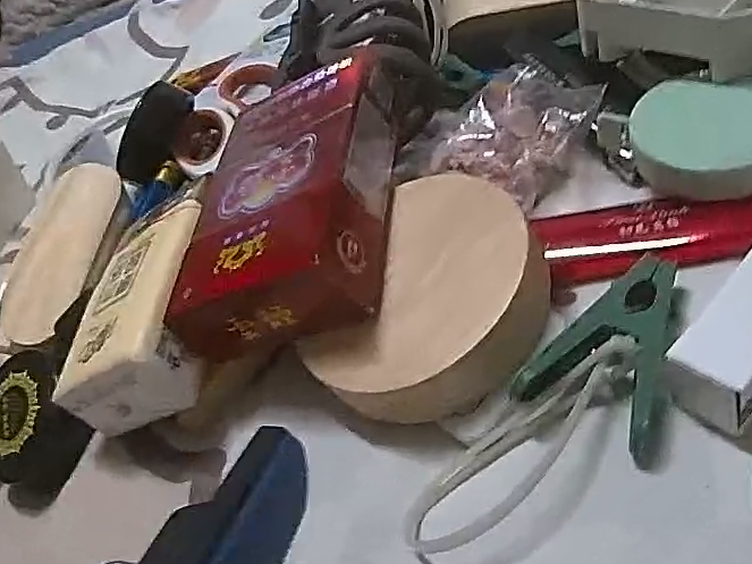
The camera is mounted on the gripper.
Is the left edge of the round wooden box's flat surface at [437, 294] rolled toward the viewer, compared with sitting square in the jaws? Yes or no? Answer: No
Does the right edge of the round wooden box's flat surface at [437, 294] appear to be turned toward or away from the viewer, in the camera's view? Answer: Toward the viewer
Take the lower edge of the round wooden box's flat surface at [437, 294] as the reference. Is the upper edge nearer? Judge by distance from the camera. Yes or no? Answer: No
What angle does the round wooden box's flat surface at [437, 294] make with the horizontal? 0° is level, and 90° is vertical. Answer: 6 degrees
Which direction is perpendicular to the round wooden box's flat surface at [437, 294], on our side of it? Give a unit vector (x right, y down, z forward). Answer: [-0.48, -0.56, -0.67]
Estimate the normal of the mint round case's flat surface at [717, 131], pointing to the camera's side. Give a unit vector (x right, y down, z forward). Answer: [-0.40, -0.62, -0.68]
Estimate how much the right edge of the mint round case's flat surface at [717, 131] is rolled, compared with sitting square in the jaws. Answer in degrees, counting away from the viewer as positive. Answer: -14
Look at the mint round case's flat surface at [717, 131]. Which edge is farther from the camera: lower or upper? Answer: The upper edge
